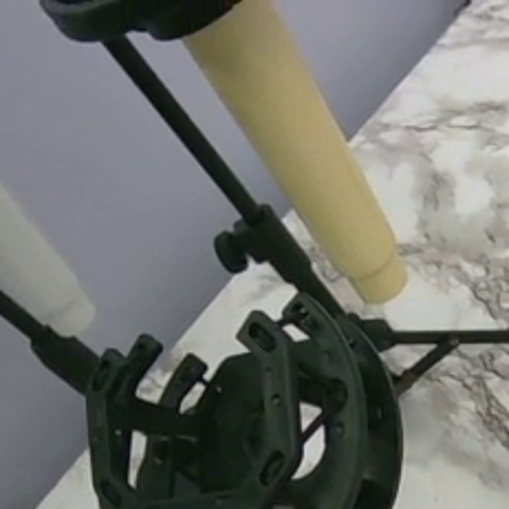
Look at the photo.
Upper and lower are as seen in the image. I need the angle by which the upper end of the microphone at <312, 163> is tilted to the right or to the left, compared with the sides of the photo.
30° to the left.

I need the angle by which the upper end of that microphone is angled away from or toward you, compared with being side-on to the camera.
29° toward me.

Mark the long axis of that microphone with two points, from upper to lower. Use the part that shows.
<221, 10> and <391, 298>

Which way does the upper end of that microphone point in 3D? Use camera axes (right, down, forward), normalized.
x=-0.51, y=-0.69, z=-0.51

